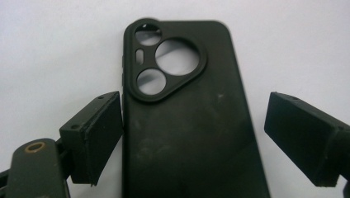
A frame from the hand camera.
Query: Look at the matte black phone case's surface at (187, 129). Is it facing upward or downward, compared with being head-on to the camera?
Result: Up.
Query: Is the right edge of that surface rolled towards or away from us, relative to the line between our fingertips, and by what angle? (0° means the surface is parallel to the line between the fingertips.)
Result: 2 deg away.
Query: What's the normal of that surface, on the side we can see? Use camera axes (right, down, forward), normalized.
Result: x=0.04, y=-0.34, z=-0.94
